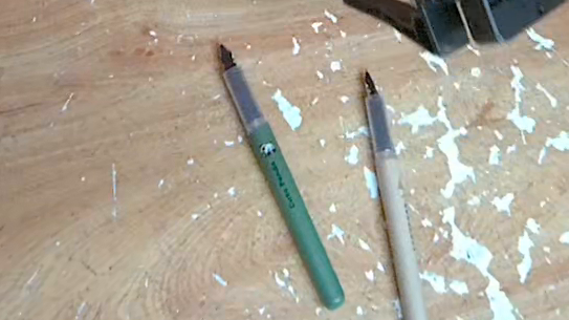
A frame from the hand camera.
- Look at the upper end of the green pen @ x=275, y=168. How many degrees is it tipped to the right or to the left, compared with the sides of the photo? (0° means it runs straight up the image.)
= 25 degrees left.
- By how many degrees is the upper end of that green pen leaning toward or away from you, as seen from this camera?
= 6 degrees away.
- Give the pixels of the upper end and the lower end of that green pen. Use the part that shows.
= x=218, y=45 and x=338, y=306
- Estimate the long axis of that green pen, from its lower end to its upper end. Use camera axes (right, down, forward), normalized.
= [-0.47, -0.88, 0.10]
